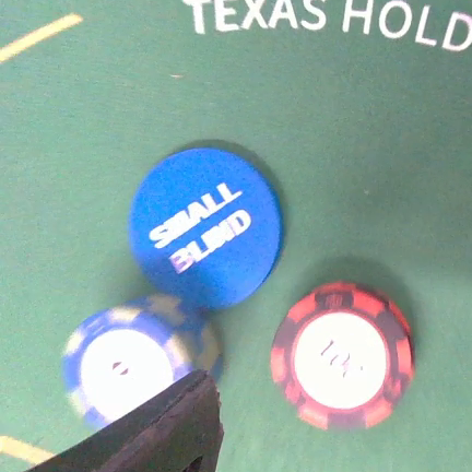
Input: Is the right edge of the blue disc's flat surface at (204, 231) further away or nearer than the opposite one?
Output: Nearer
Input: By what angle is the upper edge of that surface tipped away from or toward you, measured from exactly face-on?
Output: Toward me by 1 degree
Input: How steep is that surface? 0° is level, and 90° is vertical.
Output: 1 degree
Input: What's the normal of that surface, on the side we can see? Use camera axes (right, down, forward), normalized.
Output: x=-0.37, y=0.03, z=-0.93
